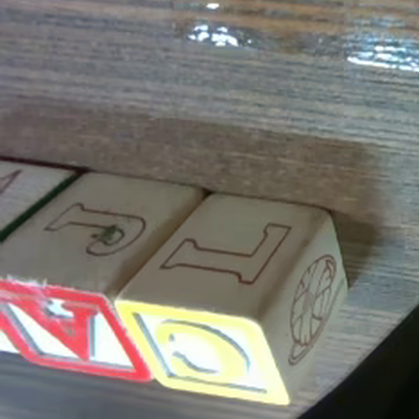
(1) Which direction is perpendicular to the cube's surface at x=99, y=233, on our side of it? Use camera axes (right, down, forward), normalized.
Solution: x=-0.25, y=-0.72, z=-0.65
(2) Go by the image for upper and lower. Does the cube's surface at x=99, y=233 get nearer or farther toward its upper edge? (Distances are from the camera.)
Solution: farther
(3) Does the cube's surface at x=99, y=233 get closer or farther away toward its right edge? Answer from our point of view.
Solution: closer
